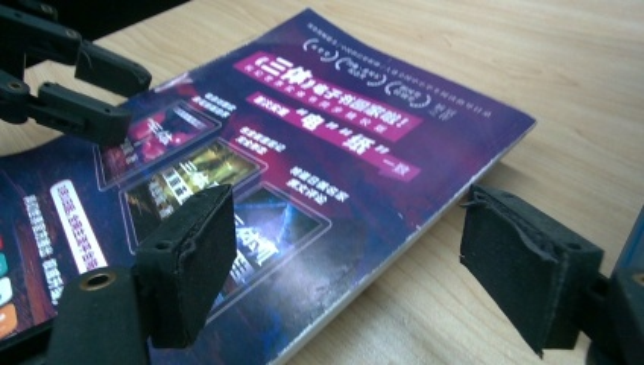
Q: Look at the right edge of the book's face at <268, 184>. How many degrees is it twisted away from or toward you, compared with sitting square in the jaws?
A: 6° toward me
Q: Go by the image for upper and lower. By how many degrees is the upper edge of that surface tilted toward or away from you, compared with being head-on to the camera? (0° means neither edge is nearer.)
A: 41° away from me
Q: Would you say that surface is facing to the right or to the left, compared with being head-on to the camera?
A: to the left
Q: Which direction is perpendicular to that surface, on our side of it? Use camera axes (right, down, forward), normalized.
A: x=-0.09, y=-0.65, z=-0.76
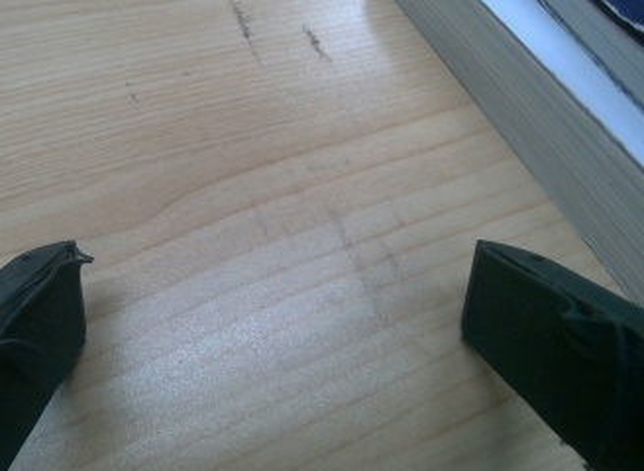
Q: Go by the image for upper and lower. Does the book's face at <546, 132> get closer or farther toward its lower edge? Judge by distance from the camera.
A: farther
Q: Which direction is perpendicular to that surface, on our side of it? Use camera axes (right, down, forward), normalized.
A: x=-0.89, y=0.28, z=-0.35
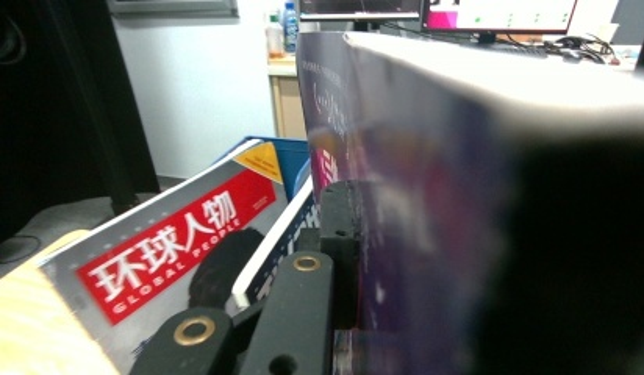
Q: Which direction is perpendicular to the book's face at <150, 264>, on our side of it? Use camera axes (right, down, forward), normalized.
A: x=0.77, y=0.00, z=-0.63
